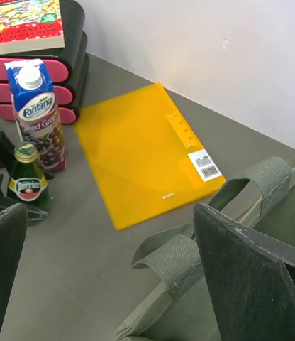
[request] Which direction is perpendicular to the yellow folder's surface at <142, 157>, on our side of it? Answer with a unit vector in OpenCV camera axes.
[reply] [0.02, -0.50, -0.87]
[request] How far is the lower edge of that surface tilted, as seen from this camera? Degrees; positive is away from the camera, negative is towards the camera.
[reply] -33
